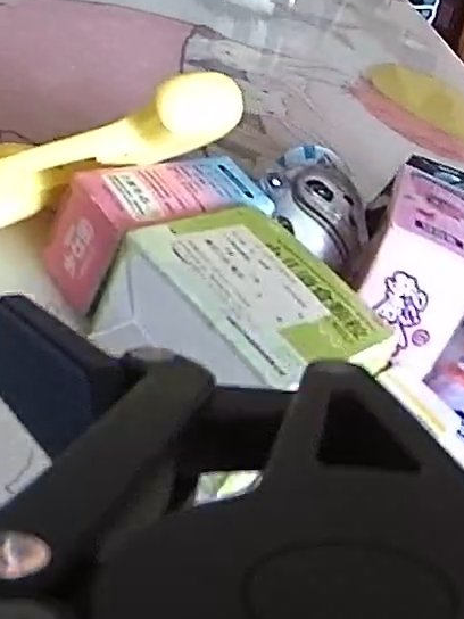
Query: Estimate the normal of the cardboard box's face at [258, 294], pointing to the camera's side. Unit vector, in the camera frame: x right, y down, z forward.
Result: x=0.34, y=-0.76, z=-0.55
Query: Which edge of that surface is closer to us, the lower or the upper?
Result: lower
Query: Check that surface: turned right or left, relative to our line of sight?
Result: right
